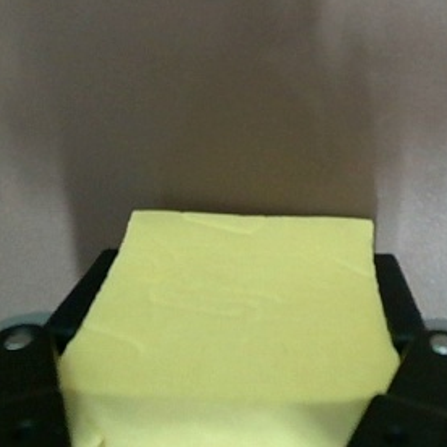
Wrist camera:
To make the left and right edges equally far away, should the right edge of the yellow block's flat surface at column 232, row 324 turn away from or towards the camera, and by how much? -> Turn it 1° away from the camera.
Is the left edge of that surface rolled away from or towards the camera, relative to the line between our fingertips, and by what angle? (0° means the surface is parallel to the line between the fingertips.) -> 3° towards the camera.
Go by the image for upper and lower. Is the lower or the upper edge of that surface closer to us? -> The lower edge.
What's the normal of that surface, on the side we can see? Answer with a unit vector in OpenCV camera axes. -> x=-0.01, y=-0.83, z=-0.56
